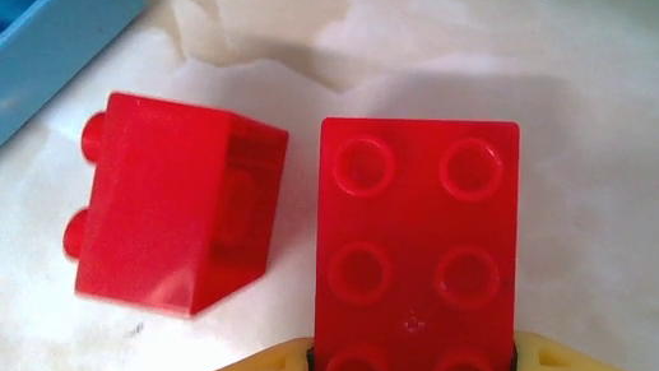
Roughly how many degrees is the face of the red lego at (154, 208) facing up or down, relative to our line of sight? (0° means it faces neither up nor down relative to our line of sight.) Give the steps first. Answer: Normal (right, down, forward): (-0.20, 0.00, -0.98)
Result: down by 2°
